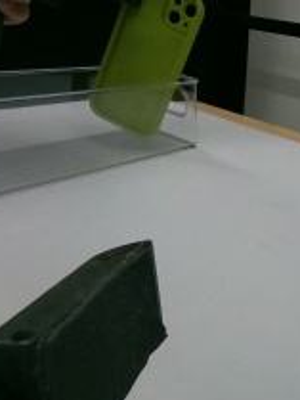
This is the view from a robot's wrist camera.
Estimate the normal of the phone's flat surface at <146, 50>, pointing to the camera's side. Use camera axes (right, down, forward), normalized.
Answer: (-0.42, 0.18, -0.89)
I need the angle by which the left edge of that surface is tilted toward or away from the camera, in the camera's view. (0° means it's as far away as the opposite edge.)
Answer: 25° away
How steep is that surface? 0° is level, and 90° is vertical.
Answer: 76°
